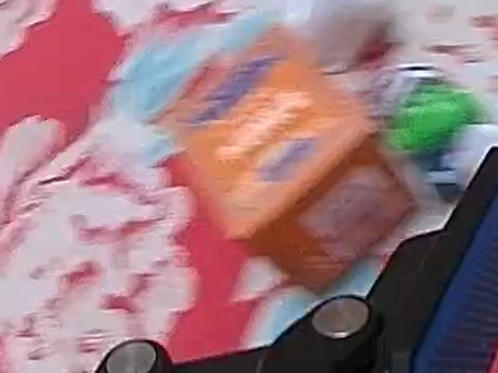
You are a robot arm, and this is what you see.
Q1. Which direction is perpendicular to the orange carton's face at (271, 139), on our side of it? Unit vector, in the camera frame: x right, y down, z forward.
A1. [-0.44, -0.38, -0.81]

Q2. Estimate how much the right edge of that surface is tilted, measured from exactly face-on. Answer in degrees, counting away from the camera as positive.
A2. -27

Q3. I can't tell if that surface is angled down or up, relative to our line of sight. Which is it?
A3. Up.

